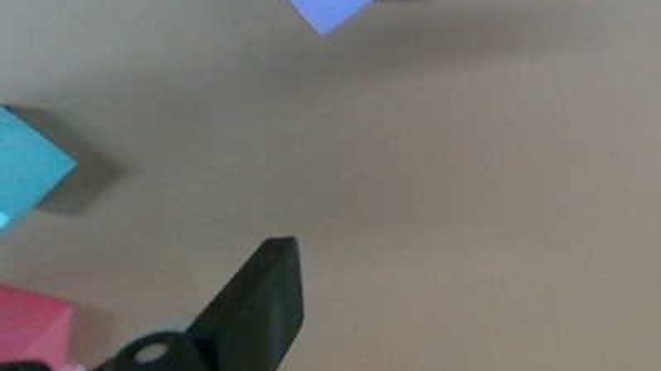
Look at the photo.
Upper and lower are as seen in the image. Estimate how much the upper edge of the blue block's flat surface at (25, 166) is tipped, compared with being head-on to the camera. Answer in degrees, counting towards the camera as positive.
-33
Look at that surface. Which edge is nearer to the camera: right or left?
left
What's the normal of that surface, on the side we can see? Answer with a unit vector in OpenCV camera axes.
[0.62, -0.50, -0.61]
